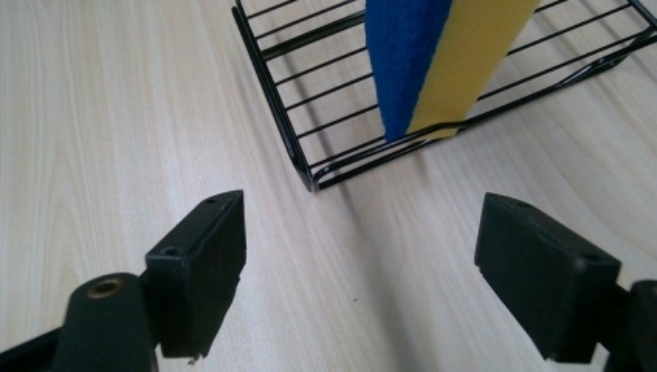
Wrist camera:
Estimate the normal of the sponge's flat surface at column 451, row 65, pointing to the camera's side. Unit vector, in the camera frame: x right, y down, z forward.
(0.12, 0.93, -0.36)
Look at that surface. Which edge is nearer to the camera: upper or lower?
the upper edge
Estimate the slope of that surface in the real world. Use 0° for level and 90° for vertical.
89 degrees
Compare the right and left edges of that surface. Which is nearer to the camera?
the left edge
